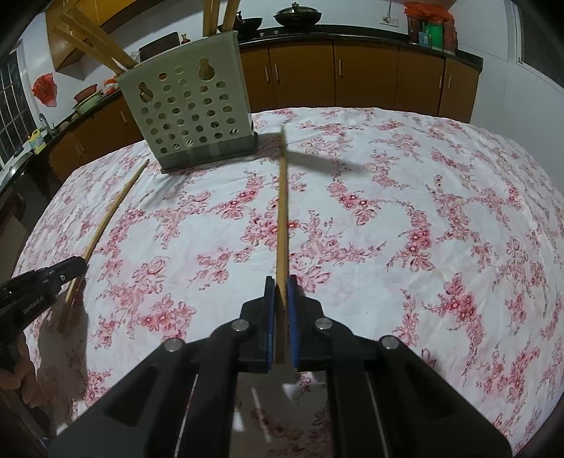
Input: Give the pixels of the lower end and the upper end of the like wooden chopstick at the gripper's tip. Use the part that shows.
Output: (281, 362) and (283, 127)
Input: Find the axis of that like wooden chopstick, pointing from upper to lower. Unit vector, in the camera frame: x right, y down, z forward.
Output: (-0.01, 0.76, -0.65)
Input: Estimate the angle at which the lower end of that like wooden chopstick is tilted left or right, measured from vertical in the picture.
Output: 0°
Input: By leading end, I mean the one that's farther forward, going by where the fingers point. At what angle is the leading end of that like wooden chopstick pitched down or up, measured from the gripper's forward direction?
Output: 35° up
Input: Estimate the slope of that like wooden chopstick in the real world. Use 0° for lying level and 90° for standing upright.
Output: 2°
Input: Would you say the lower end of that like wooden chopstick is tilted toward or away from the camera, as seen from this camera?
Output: toward the camera
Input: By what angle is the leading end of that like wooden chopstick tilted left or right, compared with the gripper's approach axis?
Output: 1° right
